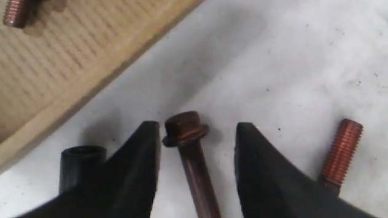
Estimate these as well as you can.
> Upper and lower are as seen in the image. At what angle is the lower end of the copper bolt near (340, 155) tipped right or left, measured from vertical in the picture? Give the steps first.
Ends: lower (327, 190); upper (354, 121)
Result: Left by 21°
